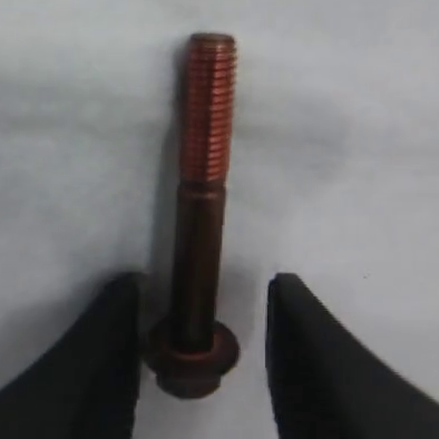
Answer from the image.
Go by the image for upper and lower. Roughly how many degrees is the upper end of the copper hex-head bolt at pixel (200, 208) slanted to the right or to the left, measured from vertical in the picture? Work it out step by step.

Ends: upper (213, 33); lower (186, 398)
Result: 4° to the right

